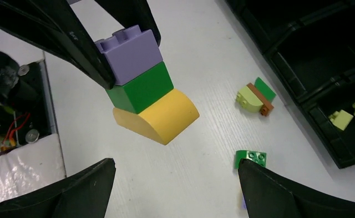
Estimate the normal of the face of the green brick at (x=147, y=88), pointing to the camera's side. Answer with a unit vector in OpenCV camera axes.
[0.61, 0.13, -0.78]
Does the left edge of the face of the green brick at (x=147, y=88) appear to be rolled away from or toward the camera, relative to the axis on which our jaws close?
Toward
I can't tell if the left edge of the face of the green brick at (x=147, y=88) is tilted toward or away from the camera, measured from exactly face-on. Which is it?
Toward
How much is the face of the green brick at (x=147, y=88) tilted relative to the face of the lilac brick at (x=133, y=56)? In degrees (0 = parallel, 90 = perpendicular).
1 degree
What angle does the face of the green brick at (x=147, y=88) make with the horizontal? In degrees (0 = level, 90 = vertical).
55 degrees
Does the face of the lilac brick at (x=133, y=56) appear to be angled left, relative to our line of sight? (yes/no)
No
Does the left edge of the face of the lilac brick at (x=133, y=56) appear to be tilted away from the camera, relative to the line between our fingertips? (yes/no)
No
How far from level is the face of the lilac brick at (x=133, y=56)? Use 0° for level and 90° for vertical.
56 degrees
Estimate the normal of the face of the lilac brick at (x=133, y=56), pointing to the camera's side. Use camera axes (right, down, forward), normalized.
[0.61, 0.15, -0.78]
